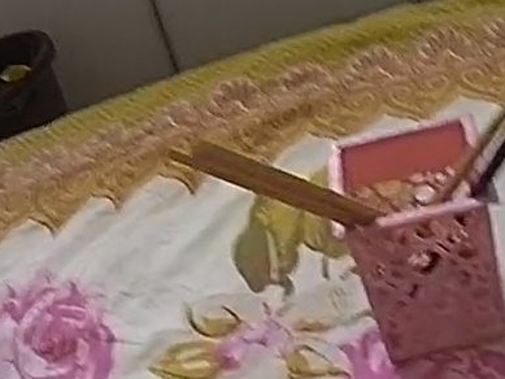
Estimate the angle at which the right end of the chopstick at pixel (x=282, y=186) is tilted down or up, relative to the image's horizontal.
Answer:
21° down
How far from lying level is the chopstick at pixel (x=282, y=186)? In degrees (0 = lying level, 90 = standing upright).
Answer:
51°
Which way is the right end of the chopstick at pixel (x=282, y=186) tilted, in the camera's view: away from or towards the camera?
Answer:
away
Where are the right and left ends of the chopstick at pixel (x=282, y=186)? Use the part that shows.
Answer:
(x=377, y=222) and (x=189, y=150)
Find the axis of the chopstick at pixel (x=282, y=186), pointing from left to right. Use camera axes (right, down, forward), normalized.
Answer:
[0.66, 0.24, 0.71]
